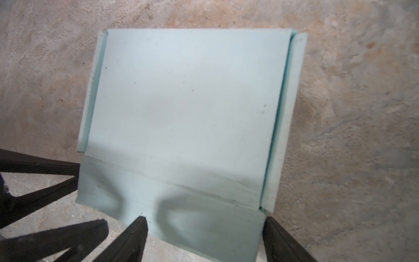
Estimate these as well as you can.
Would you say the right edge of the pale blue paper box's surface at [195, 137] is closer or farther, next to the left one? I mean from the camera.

Closer.

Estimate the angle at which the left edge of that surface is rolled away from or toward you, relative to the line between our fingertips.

17° away from me.

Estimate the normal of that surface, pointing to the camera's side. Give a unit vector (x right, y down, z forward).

[-0.23, -0.13, -0.97]

